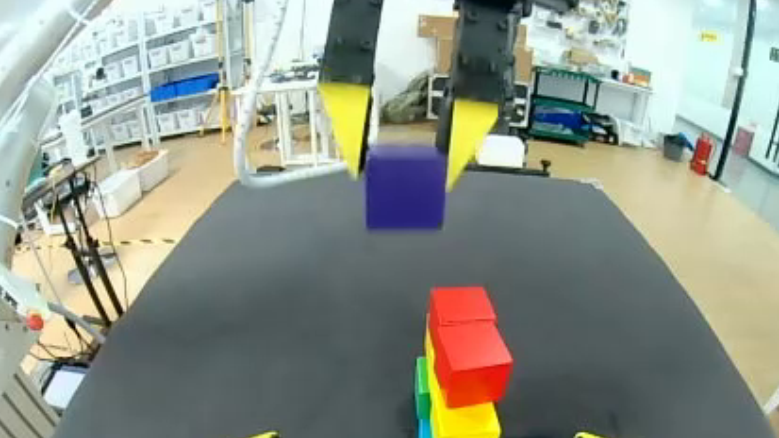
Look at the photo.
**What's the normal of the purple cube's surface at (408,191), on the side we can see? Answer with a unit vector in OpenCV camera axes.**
[0.10, 0.25, -0.96]

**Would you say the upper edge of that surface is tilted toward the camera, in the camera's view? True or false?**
True

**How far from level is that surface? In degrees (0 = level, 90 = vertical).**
77°

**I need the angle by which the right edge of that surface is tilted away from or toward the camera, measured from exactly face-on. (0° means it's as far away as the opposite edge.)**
Away by 8°

